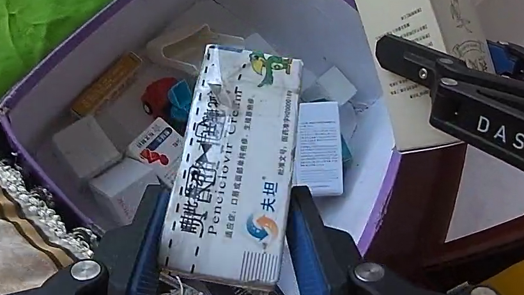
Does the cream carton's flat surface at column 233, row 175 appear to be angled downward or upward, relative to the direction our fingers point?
upward
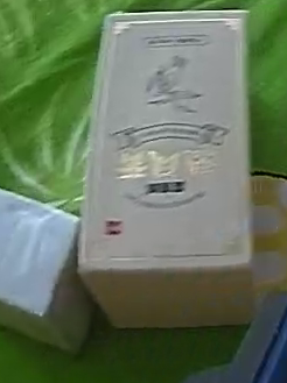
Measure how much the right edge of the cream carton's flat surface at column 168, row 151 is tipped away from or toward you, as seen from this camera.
10° toward me
